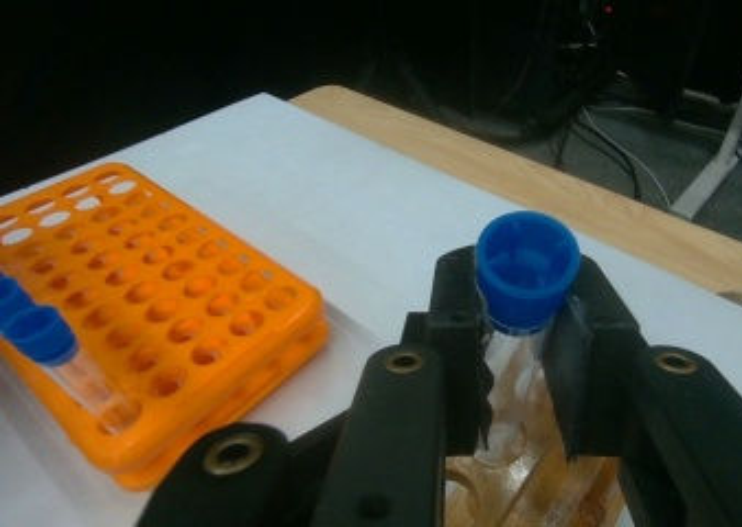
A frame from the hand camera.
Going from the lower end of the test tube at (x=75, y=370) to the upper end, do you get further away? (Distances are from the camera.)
No.

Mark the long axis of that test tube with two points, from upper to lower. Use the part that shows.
(x=19, y=312) and (x=127, y=425)

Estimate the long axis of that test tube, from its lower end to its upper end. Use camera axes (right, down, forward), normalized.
x=-0.05, y=-0.70, z=-0.72

